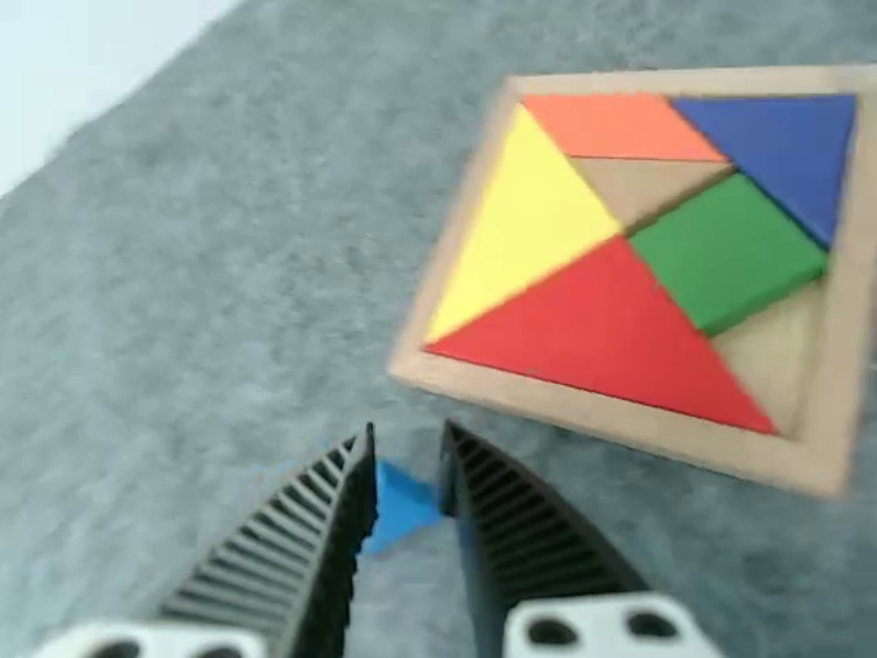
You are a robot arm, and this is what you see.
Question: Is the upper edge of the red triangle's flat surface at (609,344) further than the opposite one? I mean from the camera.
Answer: yes

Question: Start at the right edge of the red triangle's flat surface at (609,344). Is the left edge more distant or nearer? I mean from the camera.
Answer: more distant

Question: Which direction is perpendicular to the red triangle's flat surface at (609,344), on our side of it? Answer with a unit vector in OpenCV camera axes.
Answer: x=-0.39, y=-0.35, z=-0.85

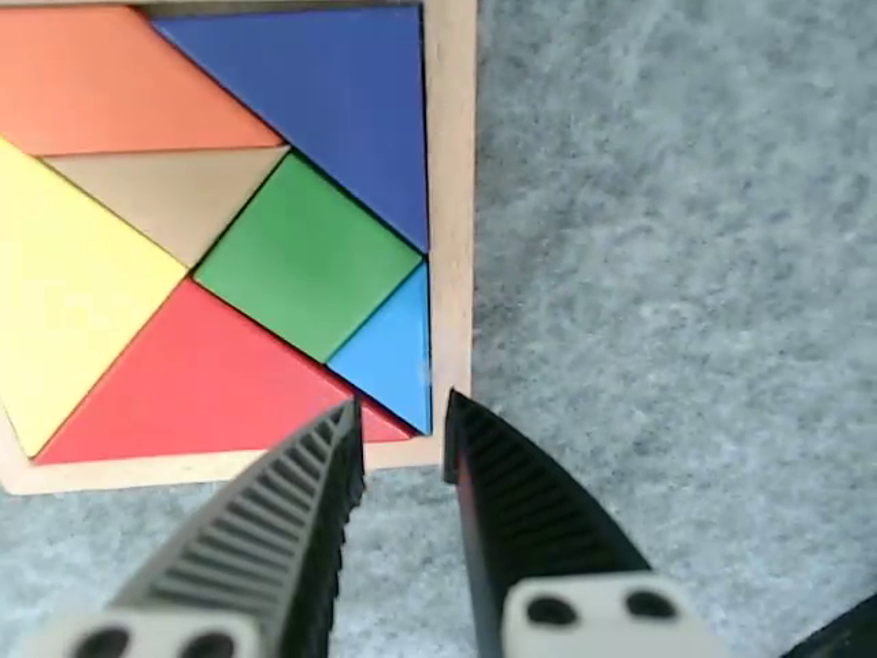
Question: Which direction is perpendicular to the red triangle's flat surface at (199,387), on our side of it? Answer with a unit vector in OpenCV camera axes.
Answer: x=0.09, y=0.50, z=-0.86

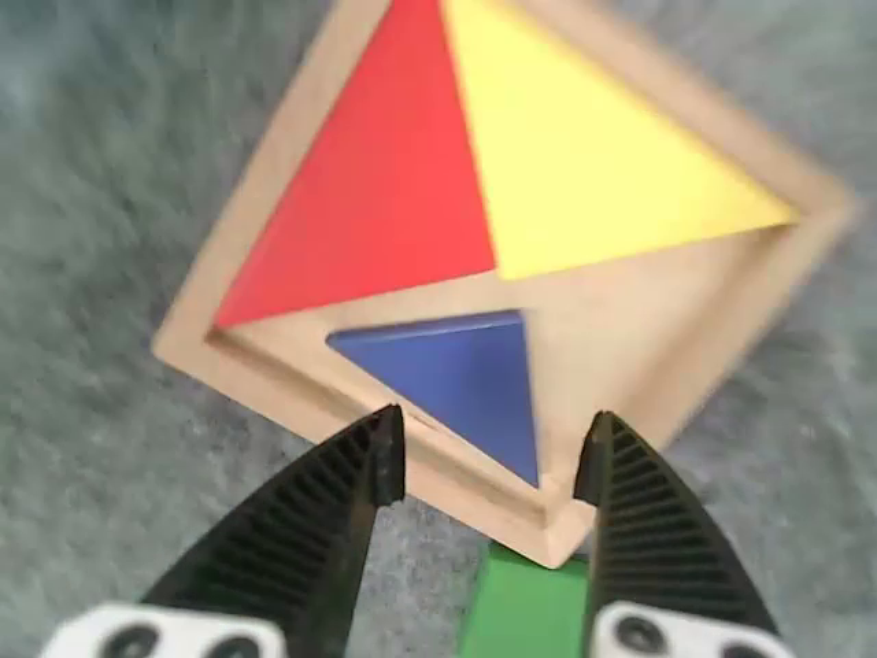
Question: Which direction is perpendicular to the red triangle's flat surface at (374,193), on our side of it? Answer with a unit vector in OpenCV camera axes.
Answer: x=0.05, y=0.30, z=-0.95

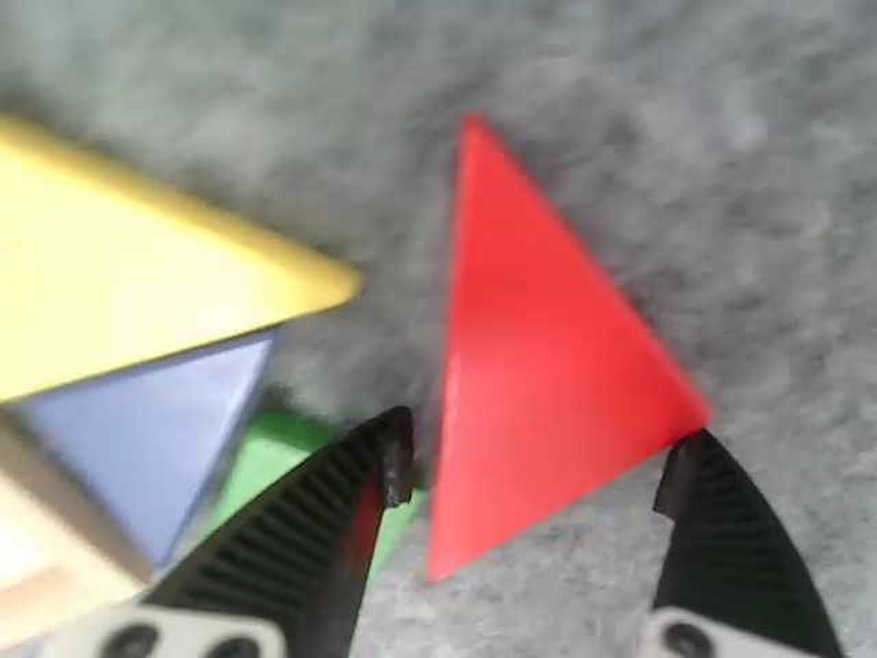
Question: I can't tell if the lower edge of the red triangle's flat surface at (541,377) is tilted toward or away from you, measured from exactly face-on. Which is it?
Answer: away from me

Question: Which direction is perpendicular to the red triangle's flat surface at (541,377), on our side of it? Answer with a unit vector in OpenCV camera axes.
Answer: x=-0.02, y=0.46, z=-0.89

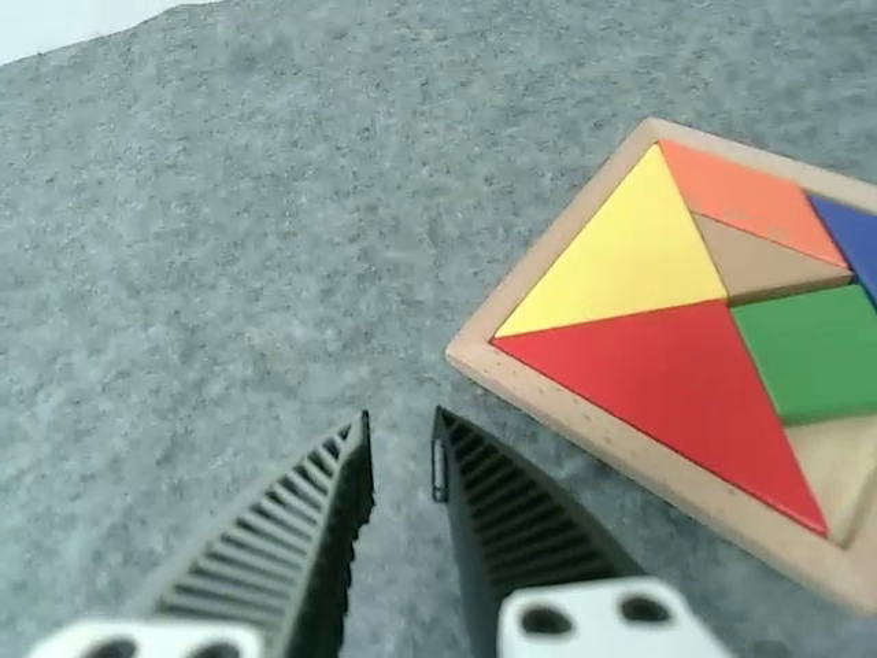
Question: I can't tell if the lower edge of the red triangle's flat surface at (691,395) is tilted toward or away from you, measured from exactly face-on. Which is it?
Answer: toward me

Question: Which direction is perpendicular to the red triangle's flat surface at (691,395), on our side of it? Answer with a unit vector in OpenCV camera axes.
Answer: x=-0.17, y=-0.52, z=-0.84

